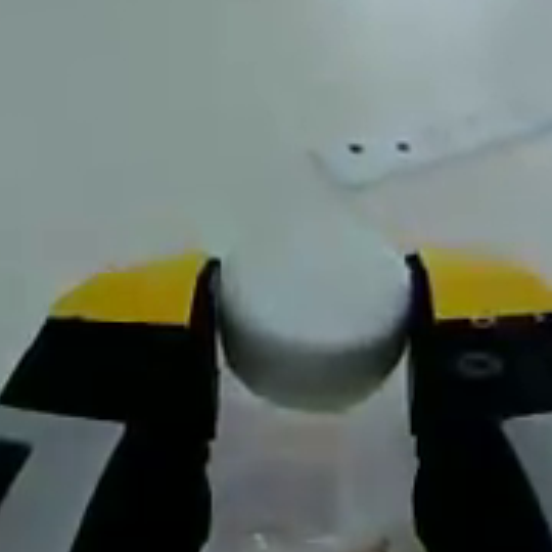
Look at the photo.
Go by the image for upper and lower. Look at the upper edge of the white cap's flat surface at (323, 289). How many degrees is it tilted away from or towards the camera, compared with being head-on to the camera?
away by 30 degrees
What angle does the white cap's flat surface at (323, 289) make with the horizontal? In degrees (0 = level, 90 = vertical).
13 degrees
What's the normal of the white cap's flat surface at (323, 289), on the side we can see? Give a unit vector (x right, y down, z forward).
x=-0.02, y=-0.52, z=-0.85
